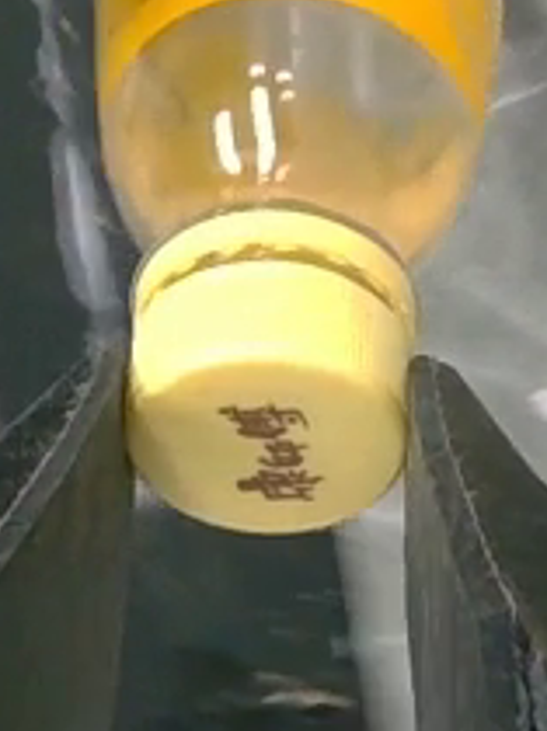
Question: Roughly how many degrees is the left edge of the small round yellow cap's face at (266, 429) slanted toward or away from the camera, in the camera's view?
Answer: 0 degrees

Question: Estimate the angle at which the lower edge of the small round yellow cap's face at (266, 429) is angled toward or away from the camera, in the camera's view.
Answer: 43 degrees away

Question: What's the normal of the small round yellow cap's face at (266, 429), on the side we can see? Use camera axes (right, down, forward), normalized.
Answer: (0.00, 0.65, -0.76)

